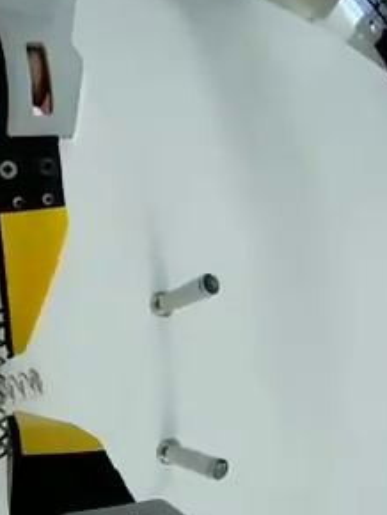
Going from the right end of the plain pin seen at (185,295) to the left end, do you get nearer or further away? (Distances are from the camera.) Further away.
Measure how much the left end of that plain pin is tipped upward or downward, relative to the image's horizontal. 22° down.
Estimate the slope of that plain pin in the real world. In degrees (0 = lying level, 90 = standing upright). 88°.
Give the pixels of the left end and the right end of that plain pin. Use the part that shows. (151,308) and (218,281)
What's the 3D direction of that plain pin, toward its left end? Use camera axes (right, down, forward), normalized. [-0.51, 0.28, 0.82]
